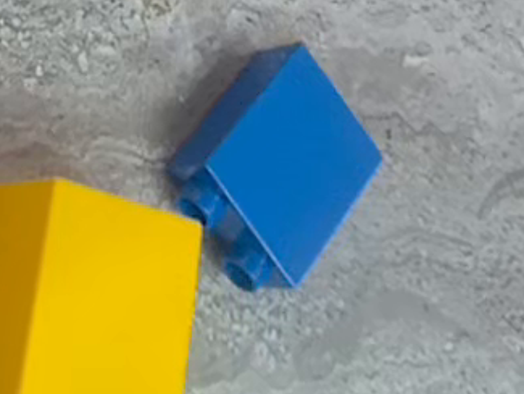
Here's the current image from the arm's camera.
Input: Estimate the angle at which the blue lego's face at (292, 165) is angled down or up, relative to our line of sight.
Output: Up by 5°.
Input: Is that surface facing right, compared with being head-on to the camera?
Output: Yes.
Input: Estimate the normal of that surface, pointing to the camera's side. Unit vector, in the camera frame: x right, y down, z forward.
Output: x=0.60, y=-0.05, z=-0.80
